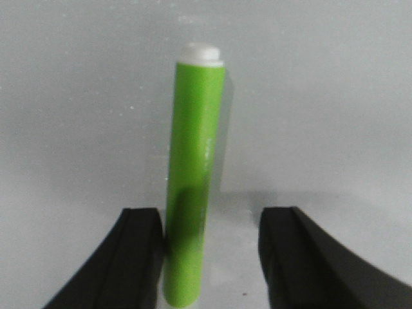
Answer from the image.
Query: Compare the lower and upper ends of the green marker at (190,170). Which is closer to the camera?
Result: upper
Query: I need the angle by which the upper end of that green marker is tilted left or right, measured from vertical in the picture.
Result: right by 5°
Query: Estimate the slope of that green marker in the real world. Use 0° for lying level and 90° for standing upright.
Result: 1°
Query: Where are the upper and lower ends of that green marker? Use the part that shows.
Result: (202,43) and (177,307)
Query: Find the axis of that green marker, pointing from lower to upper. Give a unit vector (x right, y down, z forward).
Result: [0.10, -0.92, -0.37]
